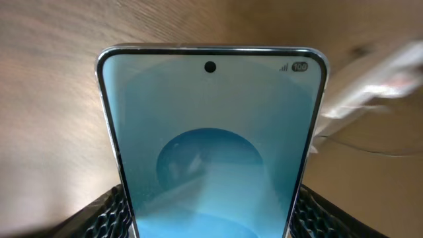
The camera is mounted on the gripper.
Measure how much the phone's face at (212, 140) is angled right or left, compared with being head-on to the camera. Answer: 1° left
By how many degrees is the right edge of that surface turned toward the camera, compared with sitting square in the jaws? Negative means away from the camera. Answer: 1
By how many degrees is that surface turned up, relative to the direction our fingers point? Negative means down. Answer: 0
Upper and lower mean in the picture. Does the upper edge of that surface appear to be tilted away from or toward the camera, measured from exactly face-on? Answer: toward
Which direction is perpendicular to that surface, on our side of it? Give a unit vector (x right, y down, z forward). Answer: [-0.02, 0.45, -0.90]
